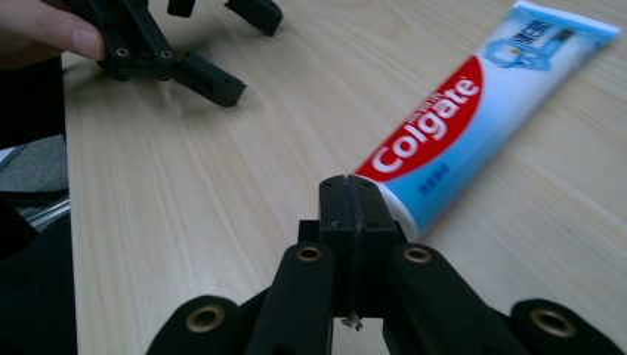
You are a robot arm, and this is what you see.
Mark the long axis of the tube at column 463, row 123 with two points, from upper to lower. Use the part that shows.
column 579, row 4 and column 380, row 210
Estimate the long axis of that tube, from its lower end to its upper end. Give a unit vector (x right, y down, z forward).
x=0.70, y=-0.61, z=0.37
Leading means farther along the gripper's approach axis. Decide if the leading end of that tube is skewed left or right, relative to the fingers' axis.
Right
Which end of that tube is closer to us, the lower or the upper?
Lower
